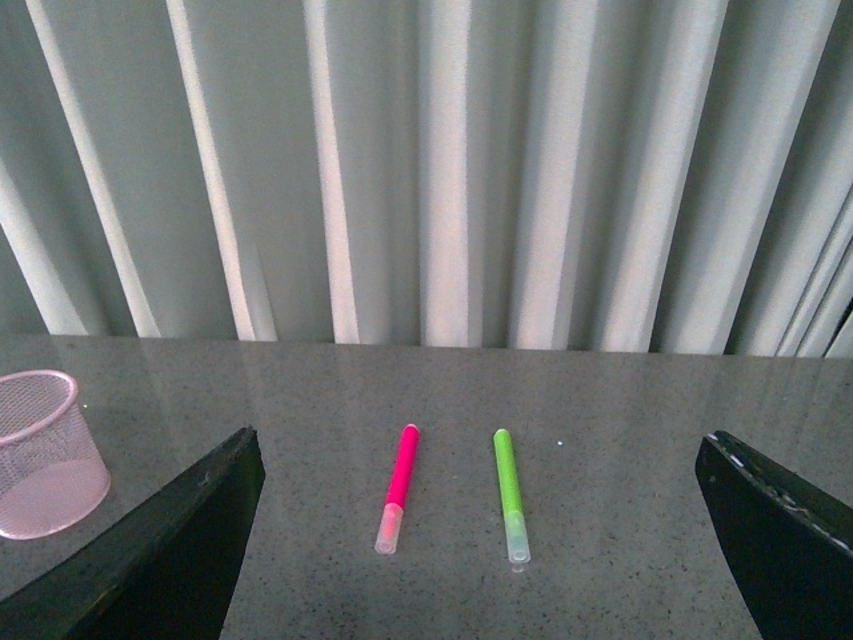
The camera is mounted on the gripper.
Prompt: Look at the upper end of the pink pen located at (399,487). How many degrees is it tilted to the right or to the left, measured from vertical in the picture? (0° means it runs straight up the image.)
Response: to the right by 13°

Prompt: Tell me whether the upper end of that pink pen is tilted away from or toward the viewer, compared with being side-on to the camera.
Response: away from the viewer

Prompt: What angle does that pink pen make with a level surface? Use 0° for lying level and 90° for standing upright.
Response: 2°

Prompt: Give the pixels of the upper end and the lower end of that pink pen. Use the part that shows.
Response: (413,424) and (383,554)

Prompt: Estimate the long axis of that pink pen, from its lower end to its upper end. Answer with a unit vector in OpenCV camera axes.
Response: (0.13, -0.49, 0.86)

